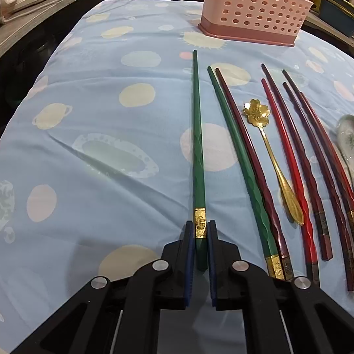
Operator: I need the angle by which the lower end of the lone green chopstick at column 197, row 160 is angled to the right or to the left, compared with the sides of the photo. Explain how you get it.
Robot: Ends: lower column 201, row 271; upper column 194, row 49
Result: Right by 2 deg.
